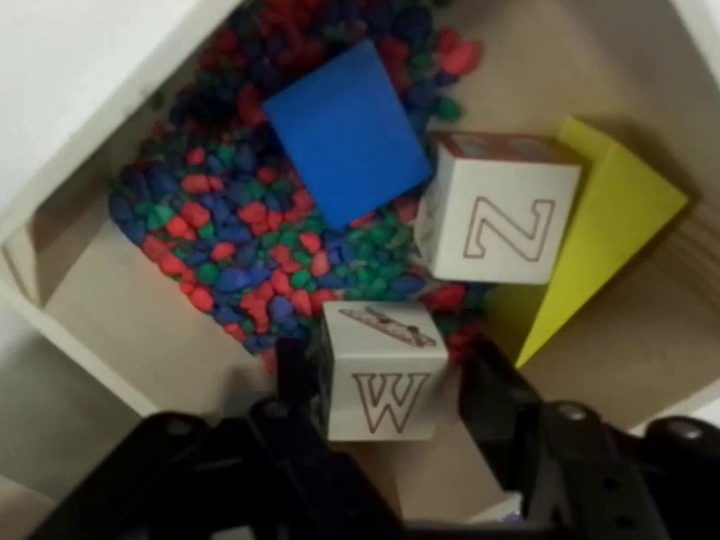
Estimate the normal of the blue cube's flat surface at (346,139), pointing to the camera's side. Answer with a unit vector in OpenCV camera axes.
[0.19, 0.35, -0.92]
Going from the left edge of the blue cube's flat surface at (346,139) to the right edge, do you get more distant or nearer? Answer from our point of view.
More distant.
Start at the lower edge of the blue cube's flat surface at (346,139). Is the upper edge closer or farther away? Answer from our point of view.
Closer.
